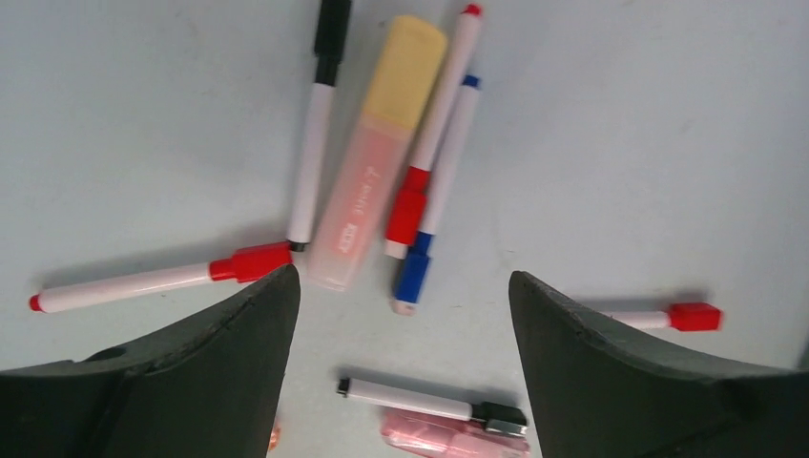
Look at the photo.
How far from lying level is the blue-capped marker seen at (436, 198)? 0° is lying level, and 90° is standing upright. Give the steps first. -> Ends: lower (401, 314); upper (474, 75)
Axis, upper to lower (right, down, forward): (-0.29, 0.95, 0.10)
Up: (0.17, 0.24, -0.96)
Result: 5°
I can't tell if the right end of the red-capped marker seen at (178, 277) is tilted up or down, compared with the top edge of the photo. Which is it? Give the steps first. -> Ends: right (291, 256); left (29, 305)
Result: up
